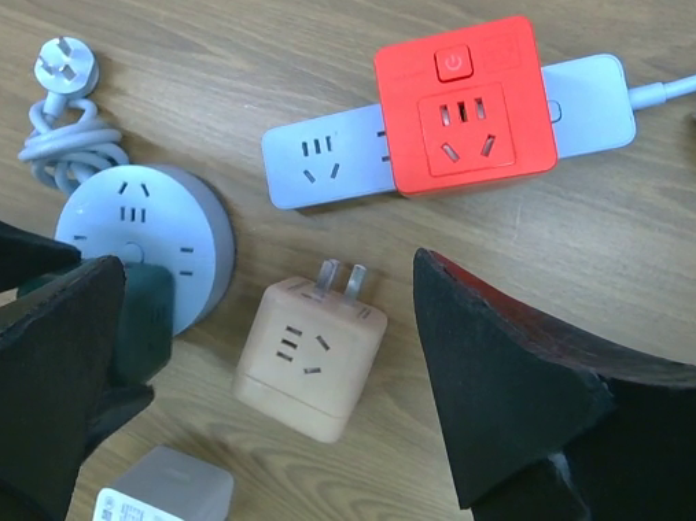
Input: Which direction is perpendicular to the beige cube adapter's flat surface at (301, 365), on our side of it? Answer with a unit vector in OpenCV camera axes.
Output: [-0.15, 0.05, -0.99]
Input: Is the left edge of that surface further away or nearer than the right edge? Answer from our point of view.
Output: further away
